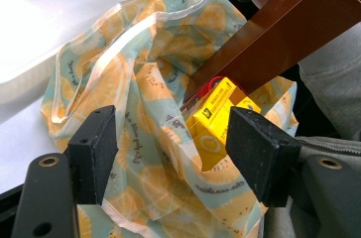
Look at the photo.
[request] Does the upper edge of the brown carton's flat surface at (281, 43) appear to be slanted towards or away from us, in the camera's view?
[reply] Towards us
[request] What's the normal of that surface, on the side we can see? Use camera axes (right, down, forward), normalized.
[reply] (-0.26, 0.69, -0.67)
